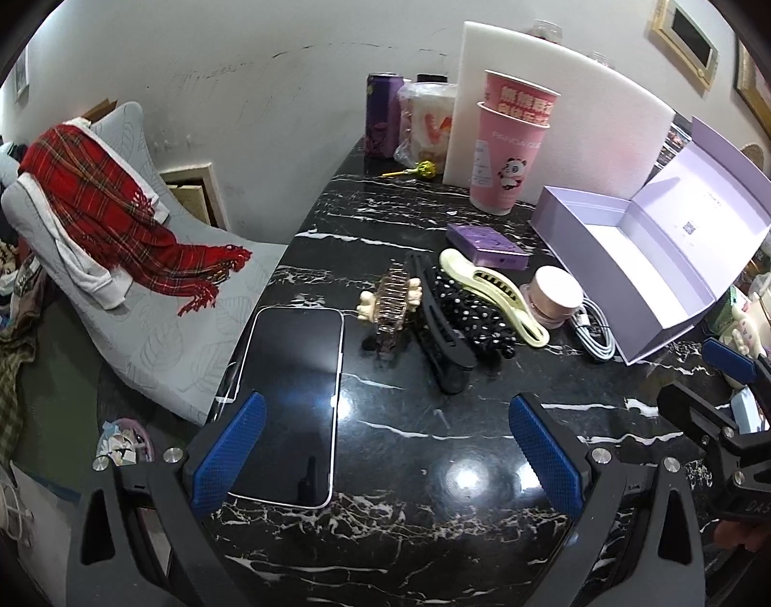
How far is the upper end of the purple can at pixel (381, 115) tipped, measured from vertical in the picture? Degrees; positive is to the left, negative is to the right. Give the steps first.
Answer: Ends: upper (381, 72); lower (382, 158)
Result: 1
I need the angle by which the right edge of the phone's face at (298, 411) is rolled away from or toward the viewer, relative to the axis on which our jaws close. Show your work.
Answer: Normal (right, down, forward): [0.05, -0.63, -0.78]
Line between the fingertips: [1.00, 0.01, 0.02]
Result: 2 degrees away.
